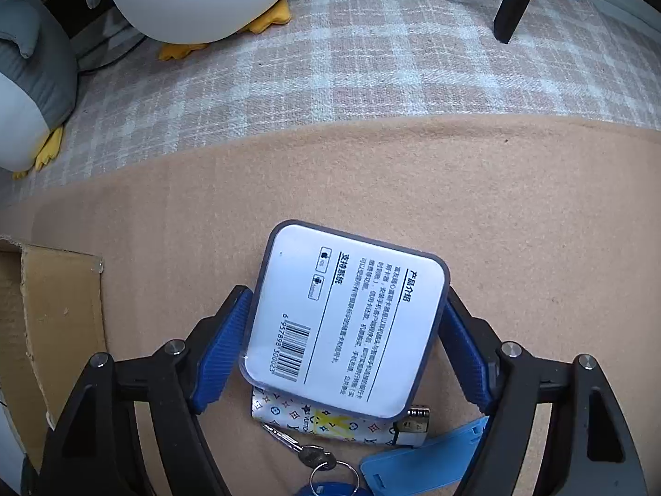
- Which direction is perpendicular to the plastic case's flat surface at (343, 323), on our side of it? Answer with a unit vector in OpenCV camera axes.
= x=-0.14, y=-0.07, z=-0.99
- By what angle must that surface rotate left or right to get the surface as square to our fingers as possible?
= turn it right by 7 degrees
